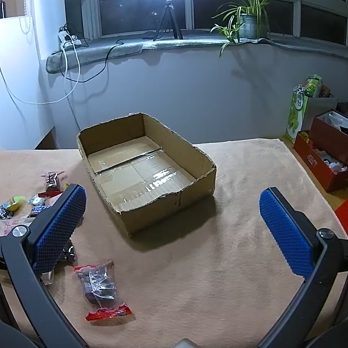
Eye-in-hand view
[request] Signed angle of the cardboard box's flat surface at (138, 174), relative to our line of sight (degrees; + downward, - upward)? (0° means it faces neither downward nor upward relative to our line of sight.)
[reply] -48
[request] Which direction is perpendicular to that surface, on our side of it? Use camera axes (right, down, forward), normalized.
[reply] (-0.04, -0.73, -0.68)
